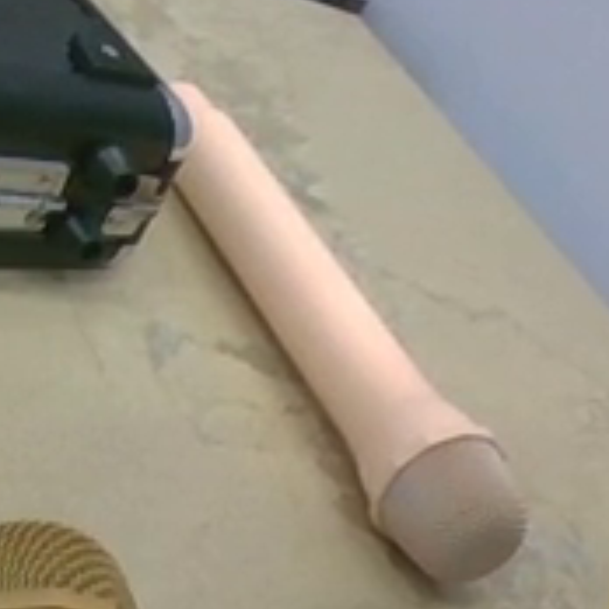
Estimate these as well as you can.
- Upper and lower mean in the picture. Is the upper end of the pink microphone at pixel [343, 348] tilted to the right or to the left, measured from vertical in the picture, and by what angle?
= left by 34 degrees
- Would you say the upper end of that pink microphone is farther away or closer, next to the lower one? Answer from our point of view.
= farther away
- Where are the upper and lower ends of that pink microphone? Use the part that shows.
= [167, 91] and [495, 570]
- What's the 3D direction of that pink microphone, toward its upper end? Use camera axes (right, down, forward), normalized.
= x=-0.40, y=-0.59, z=0.70
